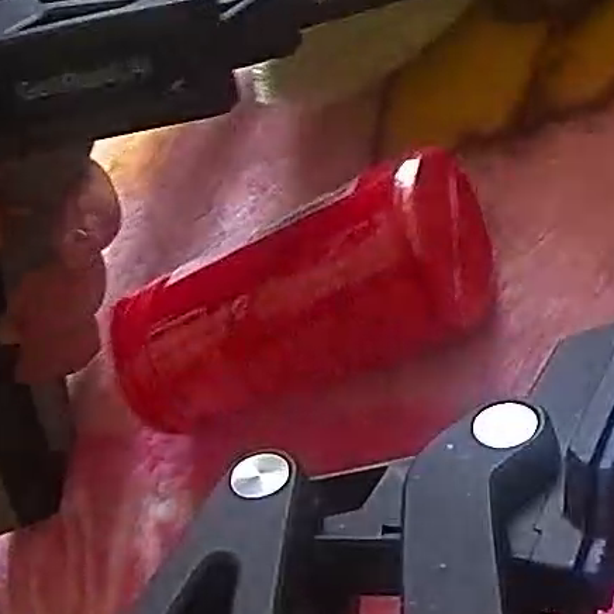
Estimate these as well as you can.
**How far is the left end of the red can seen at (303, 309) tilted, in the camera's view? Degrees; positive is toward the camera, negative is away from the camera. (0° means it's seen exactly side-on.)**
-40

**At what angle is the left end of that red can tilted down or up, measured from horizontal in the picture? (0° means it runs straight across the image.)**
25° down

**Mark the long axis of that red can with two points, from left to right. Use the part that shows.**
(123, 395) and (489, 222)

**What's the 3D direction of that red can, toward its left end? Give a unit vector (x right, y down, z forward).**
x=-0.72, y=0.34, z=0.60

